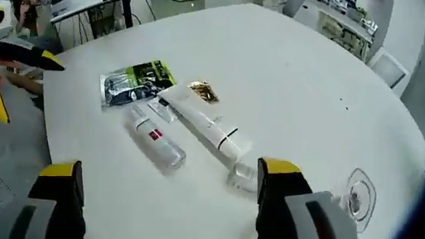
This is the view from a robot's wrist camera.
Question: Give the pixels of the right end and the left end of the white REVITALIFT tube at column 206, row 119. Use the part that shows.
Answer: column 245, row 154 and column 167, row 84

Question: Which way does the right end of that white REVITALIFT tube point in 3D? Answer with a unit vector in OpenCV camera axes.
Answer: x=0.67, y=0.59, z=-0.44

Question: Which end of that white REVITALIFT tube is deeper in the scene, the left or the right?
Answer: left

